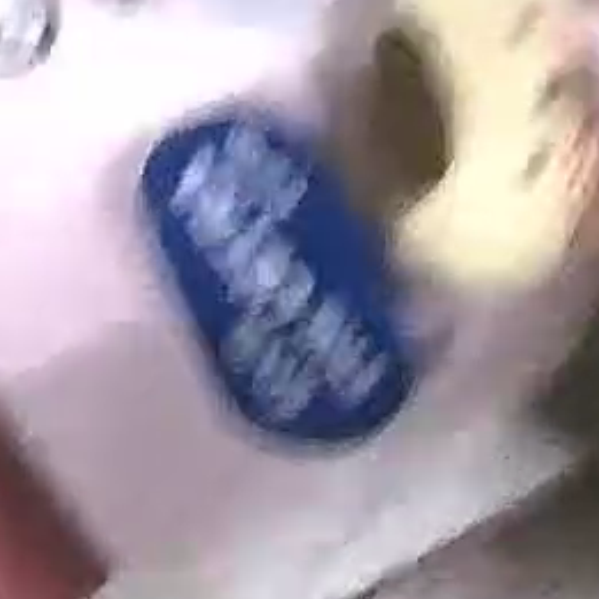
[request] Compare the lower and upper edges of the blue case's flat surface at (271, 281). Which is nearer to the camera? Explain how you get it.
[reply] Normal (right, down, forward): [-0.11, -0.18, -0.98]
Result: Lower.
